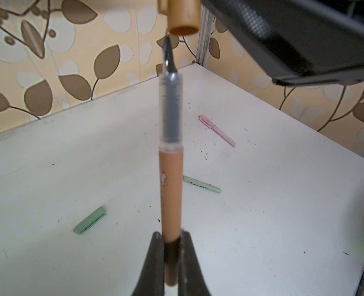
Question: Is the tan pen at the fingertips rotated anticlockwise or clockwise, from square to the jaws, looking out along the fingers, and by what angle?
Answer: 0 deg

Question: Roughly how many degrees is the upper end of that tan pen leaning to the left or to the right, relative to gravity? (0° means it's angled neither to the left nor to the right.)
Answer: 5 deg left

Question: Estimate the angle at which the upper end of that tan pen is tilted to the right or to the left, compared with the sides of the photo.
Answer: 0 deg

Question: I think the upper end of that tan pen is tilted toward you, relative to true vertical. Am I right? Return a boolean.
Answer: False

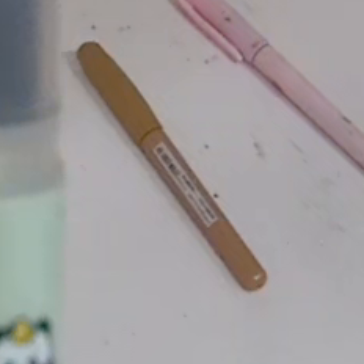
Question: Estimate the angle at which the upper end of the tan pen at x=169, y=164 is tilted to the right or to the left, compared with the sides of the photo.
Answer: 36 deg left

